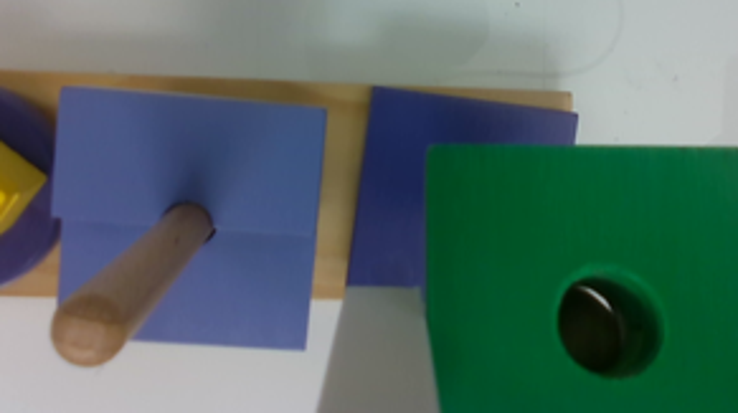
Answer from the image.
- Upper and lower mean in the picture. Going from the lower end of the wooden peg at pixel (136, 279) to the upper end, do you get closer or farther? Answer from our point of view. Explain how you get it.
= Ends: upper (203, 208); lower (63, 357)
Axis, lower to upper (right, down, forward): [-0.02, -0.20, 0.98]
Result: Farther.
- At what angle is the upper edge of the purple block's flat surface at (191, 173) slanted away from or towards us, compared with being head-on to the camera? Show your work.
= Normal (right, down, forward): [0.05, 0.17, -0.98]
Result: 7° towards.
